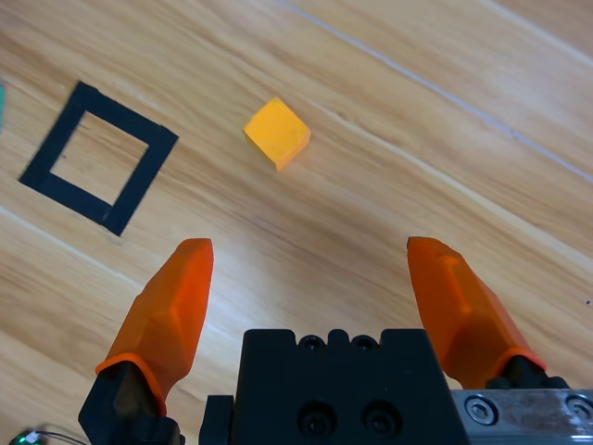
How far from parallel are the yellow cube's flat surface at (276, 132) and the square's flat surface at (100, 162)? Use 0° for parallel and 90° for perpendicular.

1°.

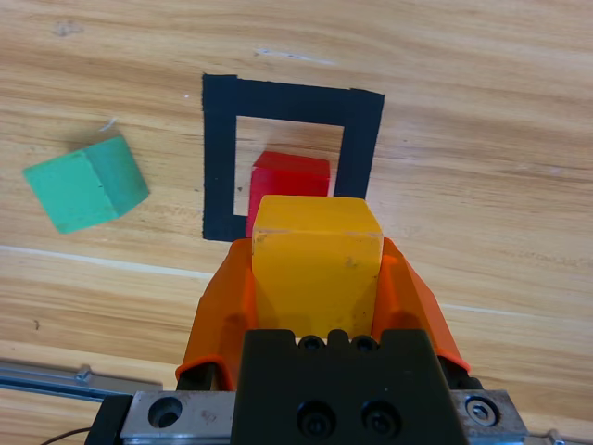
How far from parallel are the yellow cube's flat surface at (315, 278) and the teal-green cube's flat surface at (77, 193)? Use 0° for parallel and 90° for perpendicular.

6°.

